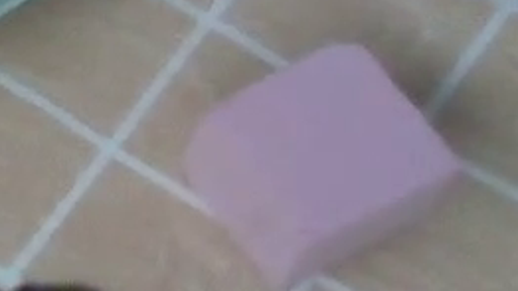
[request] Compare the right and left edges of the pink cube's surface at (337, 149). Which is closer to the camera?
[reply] left
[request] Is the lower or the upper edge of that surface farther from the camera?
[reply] upper
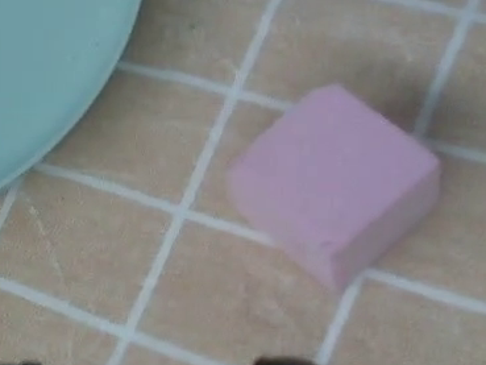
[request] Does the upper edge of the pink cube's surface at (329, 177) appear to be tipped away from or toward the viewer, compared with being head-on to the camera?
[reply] away
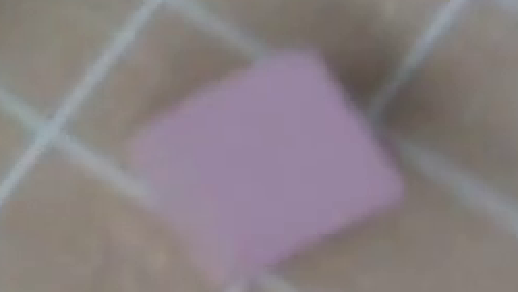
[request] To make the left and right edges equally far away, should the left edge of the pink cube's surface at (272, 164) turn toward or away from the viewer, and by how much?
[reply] turn it 10 degrees away from the viewer
